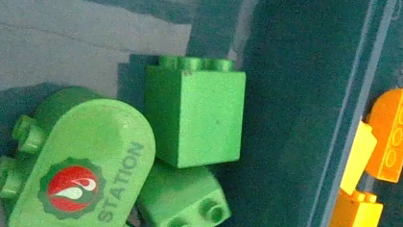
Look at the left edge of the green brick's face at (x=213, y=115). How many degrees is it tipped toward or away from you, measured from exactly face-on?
Toward by 35°.
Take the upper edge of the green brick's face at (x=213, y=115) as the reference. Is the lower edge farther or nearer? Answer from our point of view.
Farther.
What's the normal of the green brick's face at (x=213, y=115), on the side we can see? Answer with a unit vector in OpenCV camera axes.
(0.53, 0.18, -0.83)
